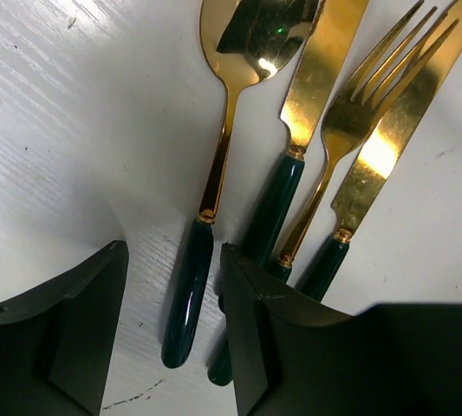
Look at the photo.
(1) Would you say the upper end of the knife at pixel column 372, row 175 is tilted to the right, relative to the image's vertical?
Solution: yes
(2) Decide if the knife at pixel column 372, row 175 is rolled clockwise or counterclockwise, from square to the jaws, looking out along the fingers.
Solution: CW
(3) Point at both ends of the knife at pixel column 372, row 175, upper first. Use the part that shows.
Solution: column 456, row 21 and column 307, row 295
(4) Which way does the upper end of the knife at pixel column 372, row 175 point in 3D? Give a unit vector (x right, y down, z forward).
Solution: (0.37, -0.89, -0.25)
